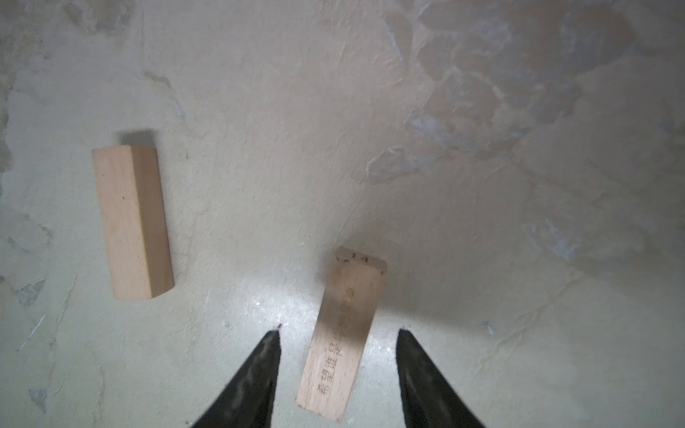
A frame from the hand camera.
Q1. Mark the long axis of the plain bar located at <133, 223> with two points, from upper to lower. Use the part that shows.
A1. <123, 143> and <143, 300>

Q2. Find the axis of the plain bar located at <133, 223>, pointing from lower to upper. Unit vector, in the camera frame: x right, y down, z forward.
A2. x=-0.06, y=-0.99, z=-0.10

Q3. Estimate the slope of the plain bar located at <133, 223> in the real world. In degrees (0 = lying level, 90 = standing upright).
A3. 0°

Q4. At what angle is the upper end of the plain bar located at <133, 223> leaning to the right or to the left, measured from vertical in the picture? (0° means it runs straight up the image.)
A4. left by 8°

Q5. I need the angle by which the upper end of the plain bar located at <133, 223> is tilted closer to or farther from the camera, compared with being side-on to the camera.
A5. closer by 4°

